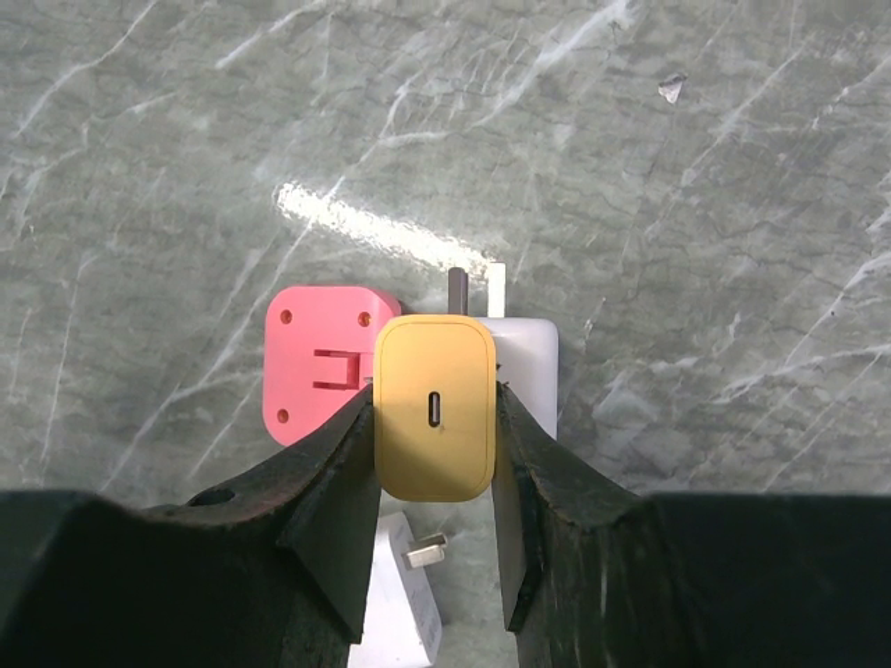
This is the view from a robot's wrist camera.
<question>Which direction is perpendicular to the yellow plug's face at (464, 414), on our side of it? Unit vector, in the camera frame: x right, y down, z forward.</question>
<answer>(-0.06, 0.08, -0.99)</answer>
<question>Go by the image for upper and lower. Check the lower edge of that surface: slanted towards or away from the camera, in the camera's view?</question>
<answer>Away from the camera.</answer>
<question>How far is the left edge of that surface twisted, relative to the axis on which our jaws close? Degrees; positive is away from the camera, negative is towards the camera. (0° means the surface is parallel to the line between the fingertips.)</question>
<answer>2</answer>
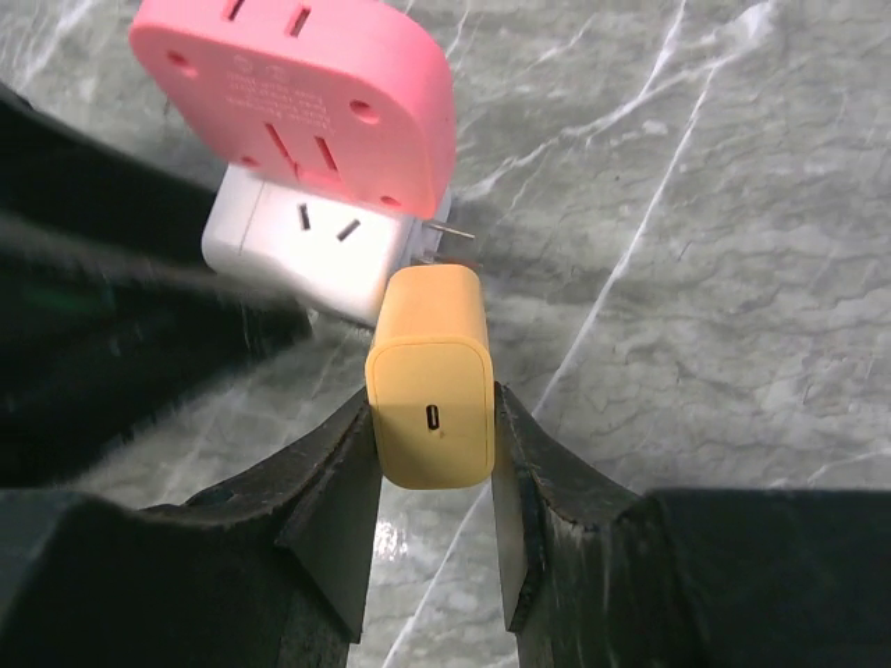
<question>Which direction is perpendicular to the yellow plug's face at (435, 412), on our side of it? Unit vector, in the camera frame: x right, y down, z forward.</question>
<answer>(-0.04, 0.45, -0.89)</answer>
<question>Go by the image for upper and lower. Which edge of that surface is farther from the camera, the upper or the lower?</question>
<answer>The lower edge.</answer>
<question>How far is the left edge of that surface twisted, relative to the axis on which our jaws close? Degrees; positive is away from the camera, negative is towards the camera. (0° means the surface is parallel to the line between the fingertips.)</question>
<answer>1</answer>
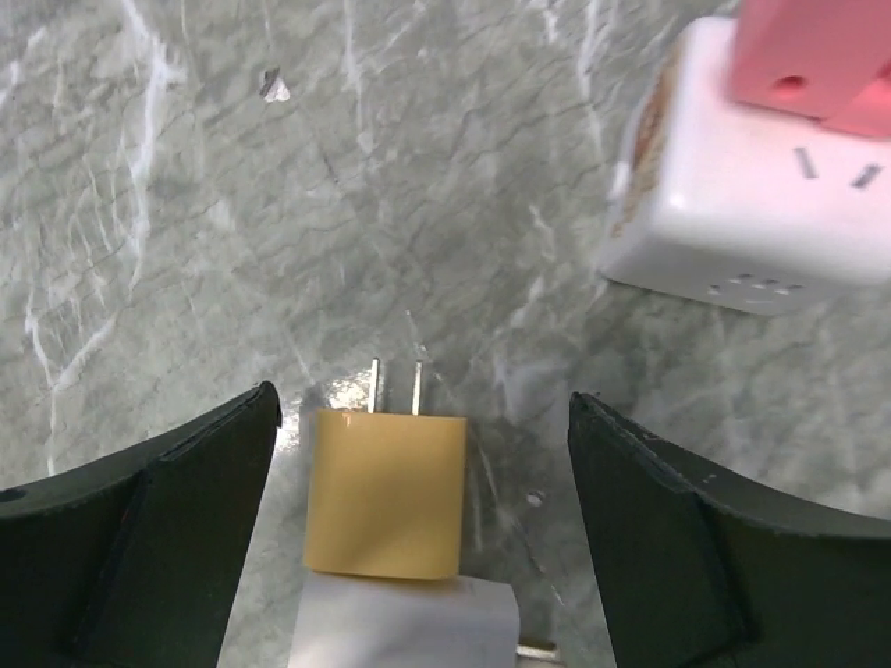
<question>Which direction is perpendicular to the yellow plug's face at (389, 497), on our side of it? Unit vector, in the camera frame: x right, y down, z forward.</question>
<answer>(0.01, -0.12, -0.99)</answer>
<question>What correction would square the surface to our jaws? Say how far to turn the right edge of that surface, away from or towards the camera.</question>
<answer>0°.</answer>
